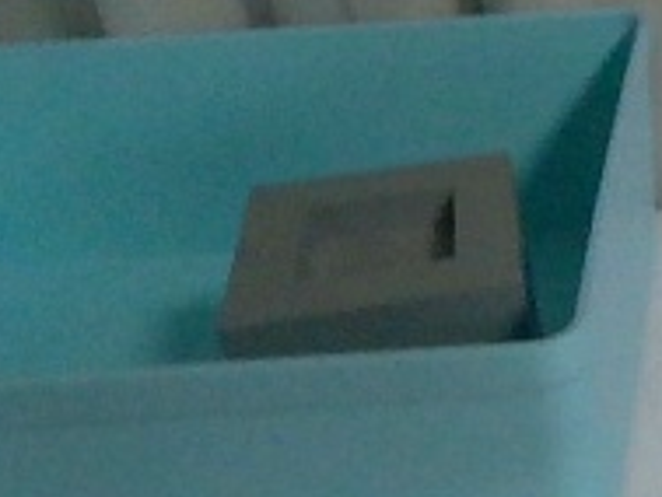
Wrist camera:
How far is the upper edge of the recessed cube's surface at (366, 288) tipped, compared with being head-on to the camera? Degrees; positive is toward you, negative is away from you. -57
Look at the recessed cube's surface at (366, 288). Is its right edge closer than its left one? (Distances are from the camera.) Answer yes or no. yes
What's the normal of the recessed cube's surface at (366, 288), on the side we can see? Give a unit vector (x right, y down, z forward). x=-0.21, y=-0.84, z=-0.50
